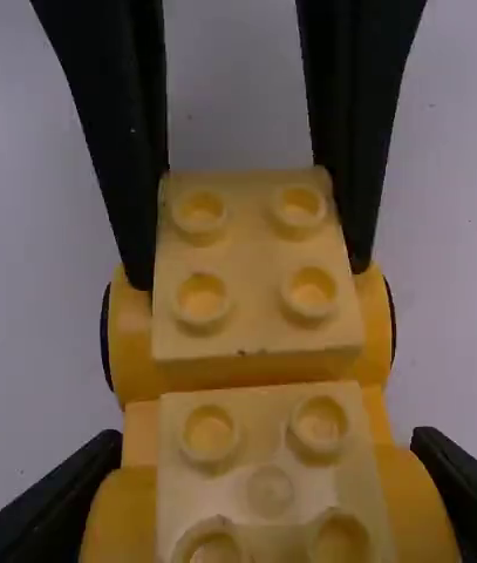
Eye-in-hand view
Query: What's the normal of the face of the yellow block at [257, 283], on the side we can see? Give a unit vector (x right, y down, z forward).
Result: x=-0.03, y=-0.49, z=-0.87
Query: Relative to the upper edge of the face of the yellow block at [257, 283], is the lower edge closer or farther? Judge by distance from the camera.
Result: closer
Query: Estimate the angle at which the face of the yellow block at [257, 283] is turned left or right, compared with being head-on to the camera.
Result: 0°
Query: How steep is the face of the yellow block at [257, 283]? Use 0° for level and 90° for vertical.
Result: 5°
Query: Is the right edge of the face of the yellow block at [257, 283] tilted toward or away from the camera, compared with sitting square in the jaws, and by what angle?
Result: 2° away from the camera
